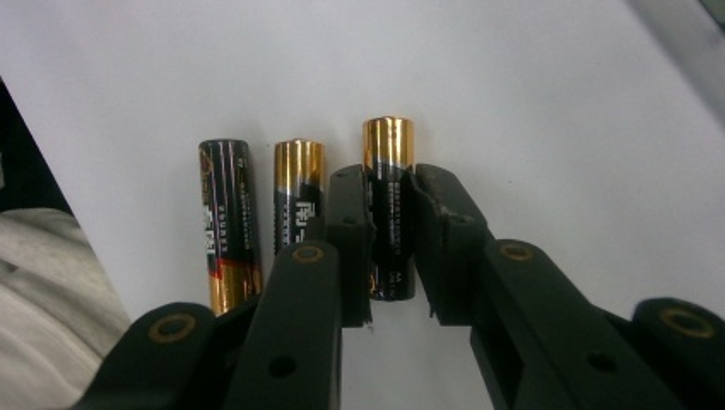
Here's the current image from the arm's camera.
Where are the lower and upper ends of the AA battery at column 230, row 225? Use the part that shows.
column 238, row 310 and column 223, row 140
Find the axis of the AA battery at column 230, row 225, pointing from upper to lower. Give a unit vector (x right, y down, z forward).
[0.07, 1.00, 0.03]
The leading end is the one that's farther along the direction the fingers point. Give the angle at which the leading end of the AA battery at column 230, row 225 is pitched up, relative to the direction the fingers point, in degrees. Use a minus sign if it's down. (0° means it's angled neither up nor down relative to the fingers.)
75
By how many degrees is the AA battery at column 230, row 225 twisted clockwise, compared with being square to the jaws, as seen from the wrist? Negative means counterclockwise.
-5
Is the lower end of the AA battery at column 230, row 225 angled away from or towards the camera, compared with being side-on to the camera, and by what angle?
Away by 4 deg.
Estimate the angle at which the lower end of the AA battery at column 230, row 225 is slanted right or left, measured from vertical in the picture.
Right by 5 deg.
